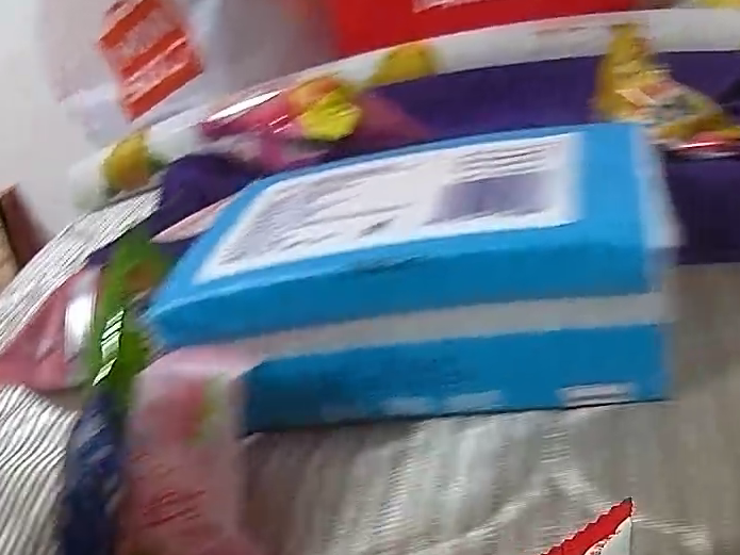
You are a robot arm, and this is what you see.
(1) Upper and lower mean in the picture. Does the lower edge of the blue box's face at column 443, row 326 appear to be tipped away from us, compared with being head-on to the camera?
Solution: Yep.
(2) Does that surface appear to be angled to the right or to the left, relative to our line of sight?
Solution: To the left.
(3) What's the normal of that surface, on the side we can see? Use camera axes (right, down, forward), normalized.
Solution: x=-0.27, y=0.51, z=-0.82
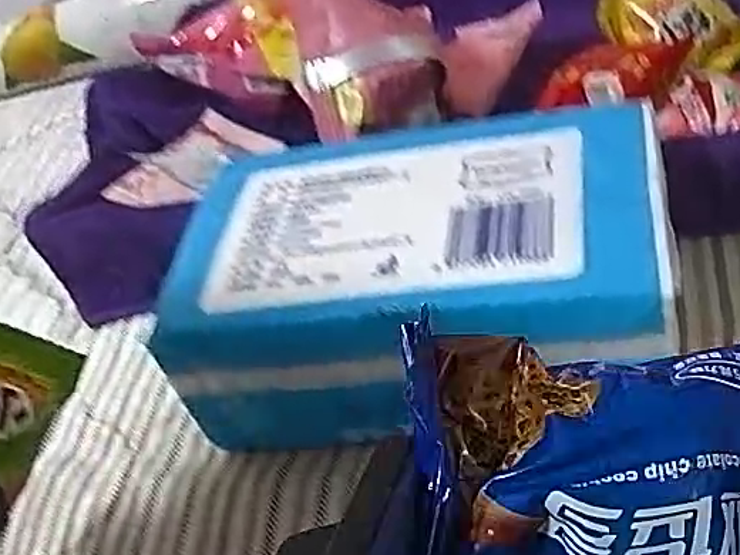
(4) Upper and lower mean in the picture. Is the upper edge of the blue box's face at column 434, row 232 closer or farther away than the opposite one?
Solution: Farther away.
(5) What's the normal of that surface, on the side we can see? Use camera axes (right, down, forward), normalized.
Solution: x=-0.31, y=-0.68, z=-0.67
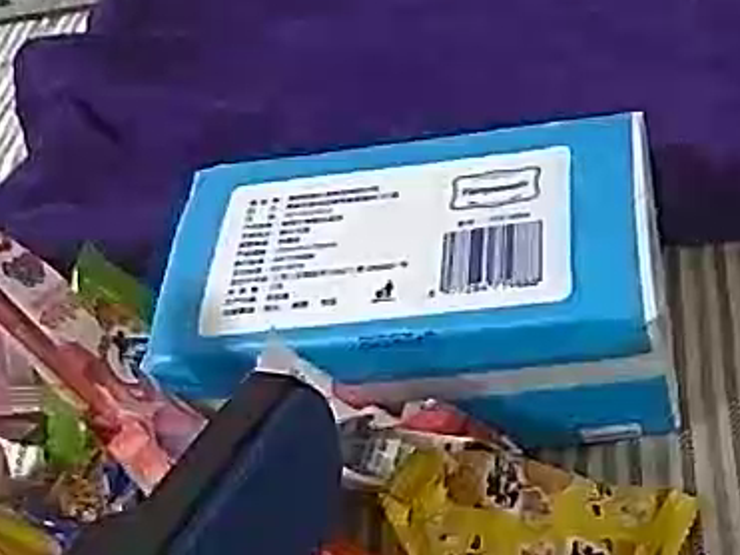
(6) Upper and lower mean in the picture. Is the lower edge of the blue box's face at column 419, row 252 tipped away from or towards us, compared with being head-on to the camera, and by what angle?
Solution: 45 degrees towards us.
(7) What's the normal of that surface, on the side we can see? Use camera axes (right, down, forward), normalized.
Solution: x=-0.29, y=-0.66, z=-0.69
